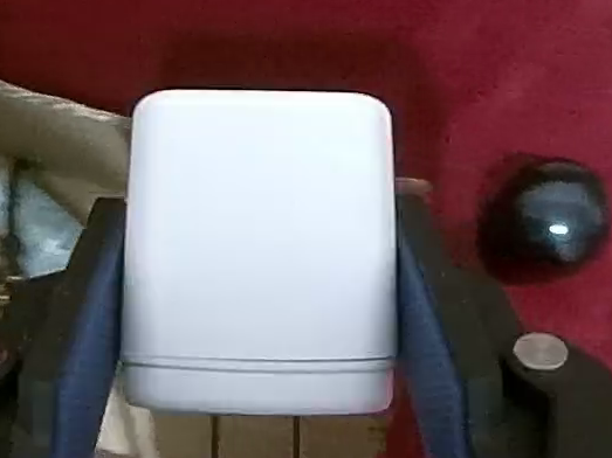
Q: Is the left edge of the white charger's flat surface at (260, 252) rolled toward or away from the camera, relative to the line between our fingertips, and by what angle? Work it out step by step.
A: Normal (right, down, forward): (0.04, -0.12, -0.99)
Line between the fingertips: (1.00, -0.01, 0.06)
Result: 1° away
